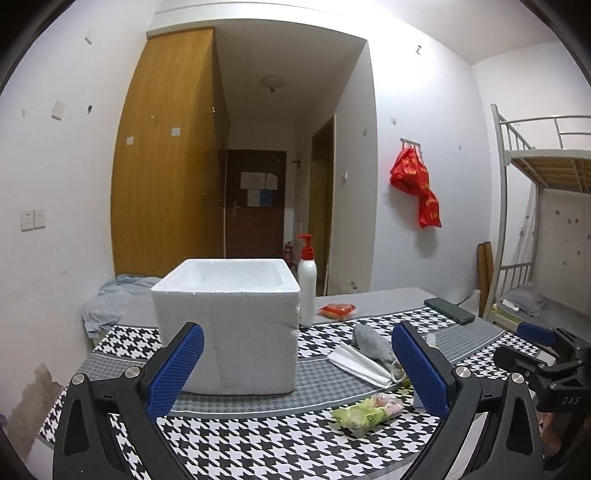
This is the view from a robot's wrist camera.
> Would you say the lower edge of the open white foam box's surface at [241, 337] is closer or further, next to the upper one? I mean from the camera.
Further.
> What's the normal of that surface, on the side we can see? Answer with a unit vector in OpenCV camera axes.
[0.19, 0.13, -0.97]
